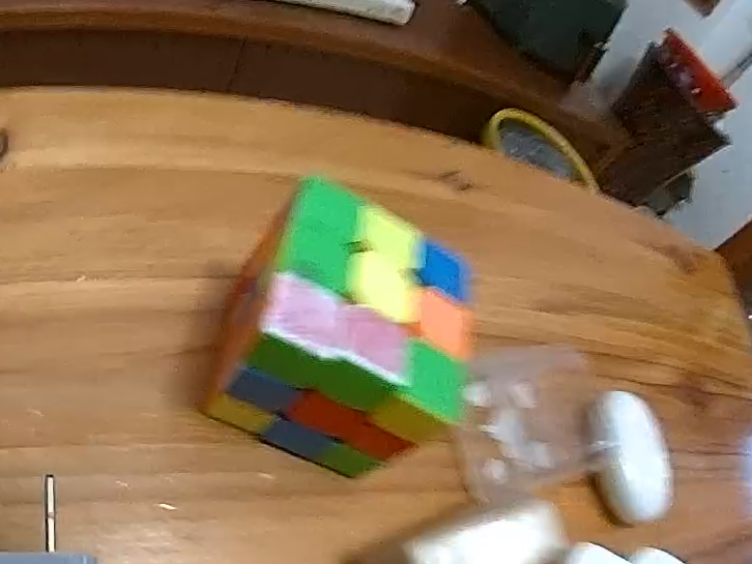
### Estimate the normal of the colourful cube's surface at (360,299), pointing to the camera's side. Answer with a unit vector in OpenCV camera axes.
[0.49, -0.53, -0.69]

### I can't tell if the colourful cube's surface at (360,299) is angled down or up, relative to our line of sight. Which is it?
up

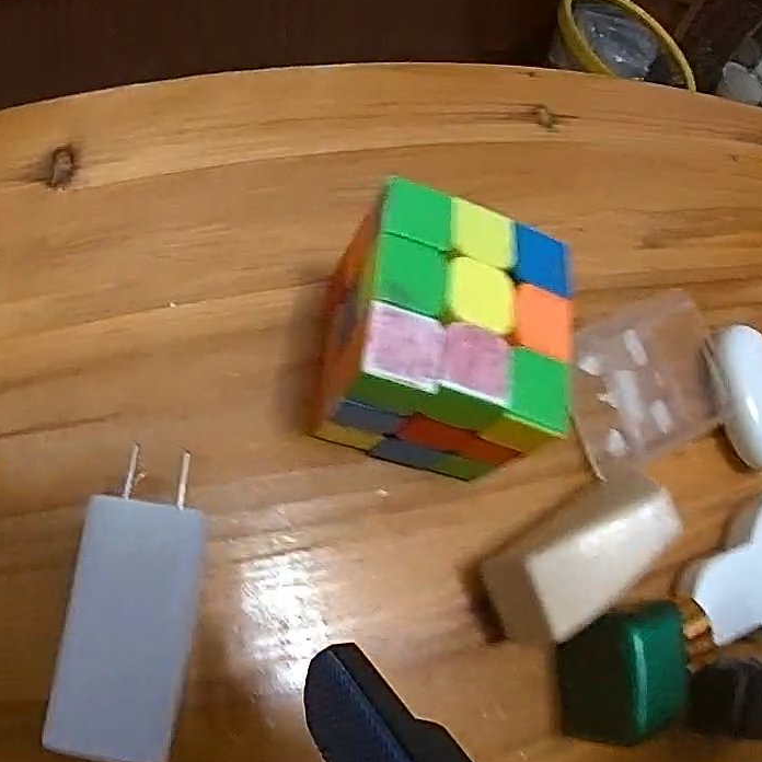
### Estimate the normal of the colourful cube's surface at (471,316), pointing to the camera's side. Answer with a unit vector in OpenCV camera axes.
[0.33, -0.33, -0.88]

